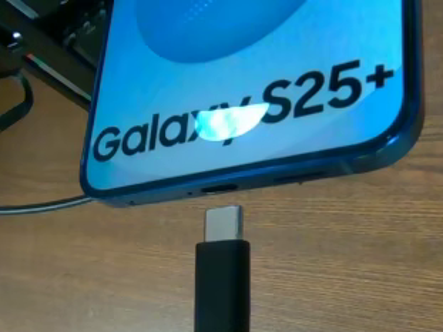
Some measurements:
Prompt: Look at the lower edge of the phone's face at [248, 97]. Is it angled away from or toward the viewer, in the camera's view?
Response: Toward

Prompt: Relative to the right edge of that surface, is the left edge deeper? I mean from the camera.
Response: Yes

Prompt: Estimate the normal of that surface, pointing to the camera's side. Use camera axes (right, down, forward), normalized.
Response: [-0.50, -0.37, -0.79]

